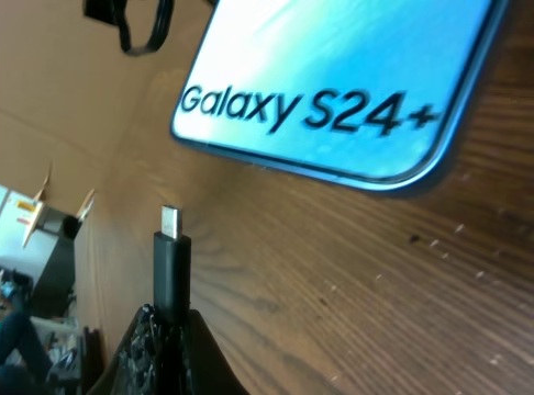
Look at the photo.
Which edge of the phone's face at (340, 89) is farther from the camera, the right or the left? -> The left edge.
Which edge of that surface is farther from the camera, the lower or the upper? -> The upper edge.
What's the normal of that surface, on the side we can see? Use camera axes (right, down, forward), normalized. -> [-0.54, -0.26, -0.80]
